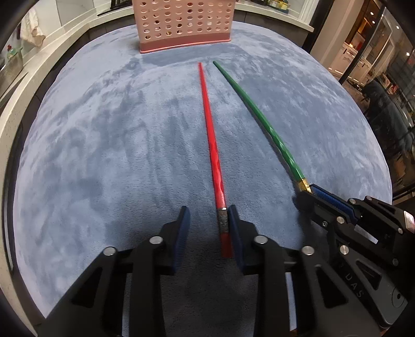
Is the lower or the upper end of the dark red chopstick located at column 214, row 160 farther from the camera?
the upper end
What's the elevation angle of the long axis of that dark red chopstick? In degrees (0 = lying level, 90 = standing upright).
0 deg
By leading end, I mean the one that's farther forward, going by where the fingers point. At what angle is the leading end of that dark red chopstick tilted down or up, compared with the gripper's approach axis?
52 deg up
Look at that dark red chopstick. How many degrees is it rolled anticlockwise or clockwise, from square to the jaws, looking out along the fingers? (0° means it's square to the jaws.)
8 deg anticlockwise
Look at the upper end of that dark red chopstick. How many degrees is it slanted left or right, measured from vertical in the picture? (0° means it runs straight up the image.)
8 deg left
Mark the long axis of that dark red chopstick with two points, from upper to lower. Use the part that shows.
column 199, row 62 and column 227, row 258
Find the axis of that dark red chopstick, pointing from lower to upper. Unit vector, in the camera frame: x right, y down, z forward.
x=-0.11, y=-0.92, z=0.37
